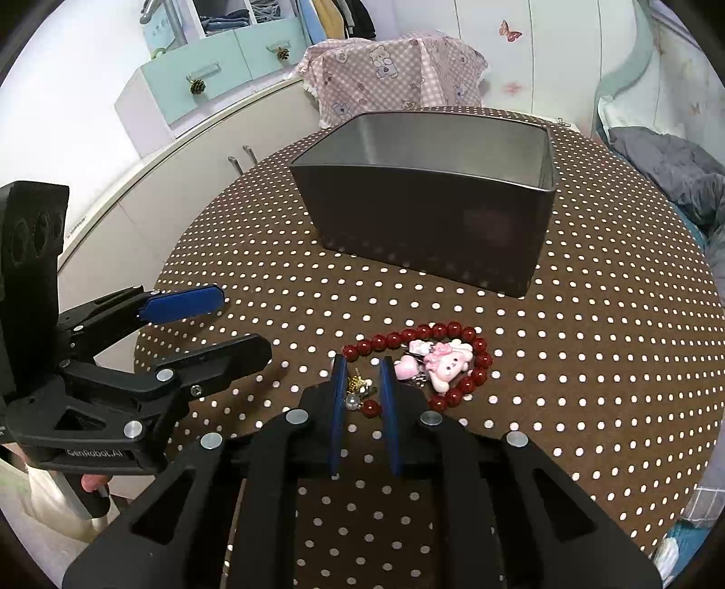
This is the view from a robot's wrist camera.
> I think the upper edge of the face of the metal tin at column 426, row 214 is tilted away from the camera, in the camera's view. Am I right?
No.
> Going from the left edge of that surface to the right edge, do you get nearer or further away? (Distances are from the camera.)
Nearer.
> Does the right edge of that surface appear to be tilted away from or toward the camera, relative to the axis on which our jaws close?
Toward.
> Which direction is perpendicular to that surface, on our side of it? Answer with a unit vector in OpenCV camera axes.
[-0.48, 0.74, -0.47]
